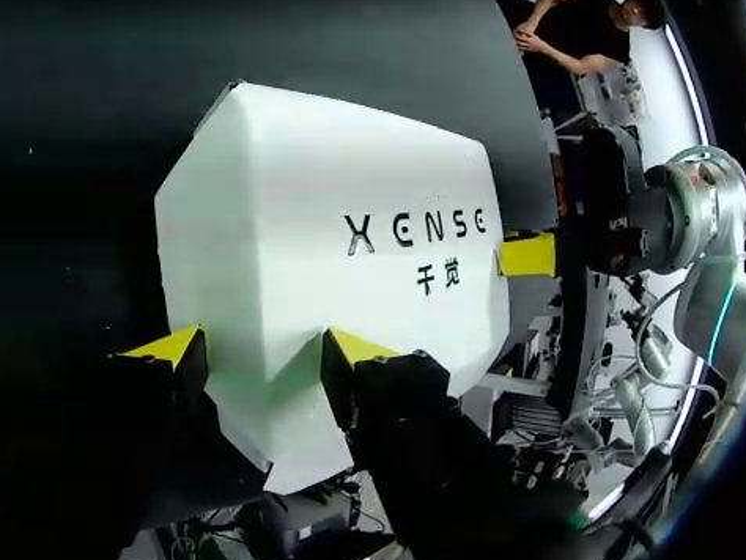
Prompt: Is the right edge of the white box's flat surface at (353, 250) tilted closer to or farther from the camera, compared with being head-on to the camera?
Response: Farther.

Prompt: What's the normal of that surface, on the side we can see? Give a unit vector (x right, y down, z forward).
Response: x=0.72, y=0.03, z=-0.70

